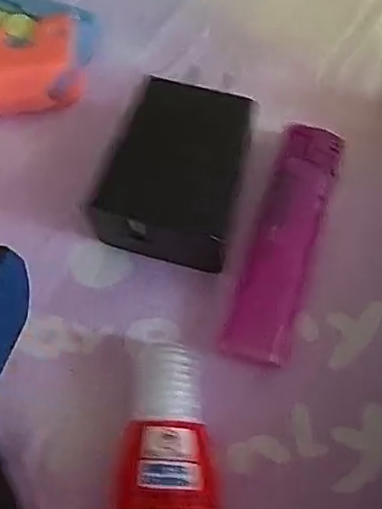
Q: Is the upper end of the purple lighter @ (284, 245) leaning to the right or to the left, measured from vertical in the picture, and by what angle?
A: Right by 16°.
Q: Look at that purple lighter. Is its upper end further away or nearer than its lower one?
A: Further away.
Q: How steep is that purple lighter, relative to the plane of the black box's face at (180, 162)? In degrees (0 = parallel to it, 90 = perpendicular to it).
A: 5°.
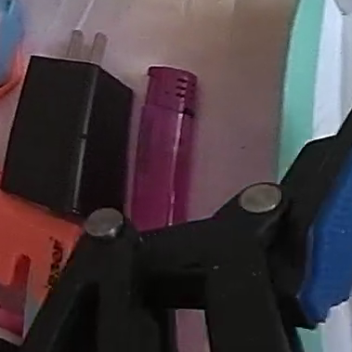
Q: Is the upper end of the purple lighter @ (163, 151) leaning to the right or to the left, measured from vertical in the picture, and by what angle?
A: Right by 7°.
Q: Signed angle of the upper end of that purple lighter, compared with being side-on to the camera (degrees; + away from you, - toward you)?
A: 3
